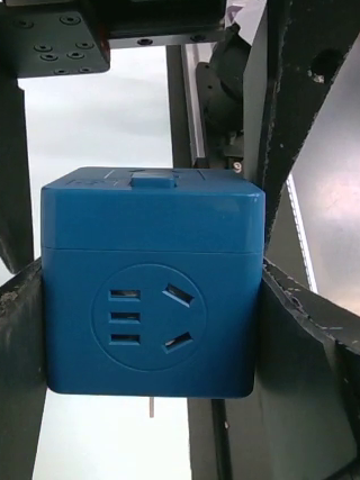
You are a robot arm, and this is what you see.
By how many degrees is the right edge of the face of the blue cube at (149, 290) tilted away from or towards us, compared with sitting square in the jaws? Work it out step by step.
Normal (right, down, forward): [0.01, 0.20, -0.98]
Line between the fingertips: [1.00, -0.01, 0.05]
Result: 2 degrees towards us
